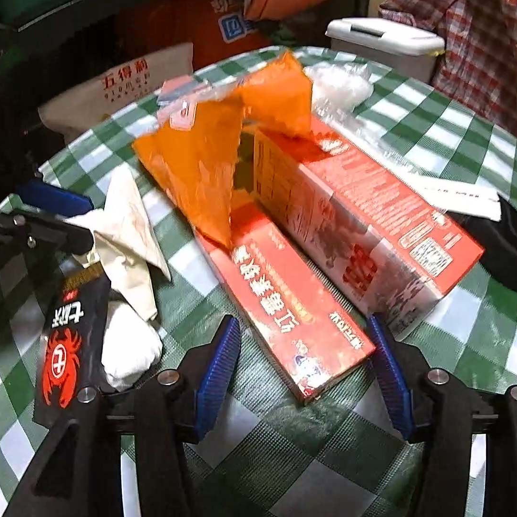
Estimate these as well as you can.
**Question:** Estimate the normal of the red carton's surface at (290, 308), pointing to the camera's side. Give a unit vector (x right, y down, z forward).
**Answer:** (-0.12, -0.53, -0.84)

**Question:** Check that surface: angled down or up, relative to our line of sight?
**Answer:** up

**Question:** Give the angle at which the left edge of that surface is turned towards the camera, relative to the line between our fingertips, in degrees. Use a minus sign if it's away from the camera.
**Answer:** 0

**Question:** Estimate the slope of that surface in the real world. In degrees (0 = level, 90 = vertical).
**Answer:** 2 degrees

